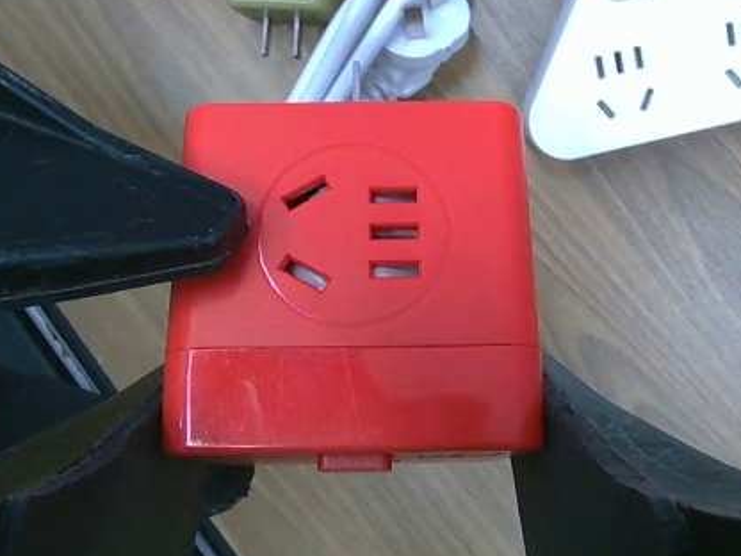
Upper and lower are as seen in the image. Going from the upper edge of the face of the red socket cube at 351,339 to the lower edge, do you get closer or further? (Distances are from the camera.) Closer
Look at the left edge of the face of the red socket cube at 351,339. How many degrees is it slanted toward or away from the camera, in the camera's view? 2° away
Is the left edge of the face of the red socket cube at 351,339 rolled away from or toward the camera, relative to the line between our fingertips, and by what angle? 1° toward
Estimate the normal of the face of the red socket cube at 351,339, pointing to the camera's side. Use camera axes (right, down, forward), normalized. x=-0.01, y=-0.24, z=-0.97
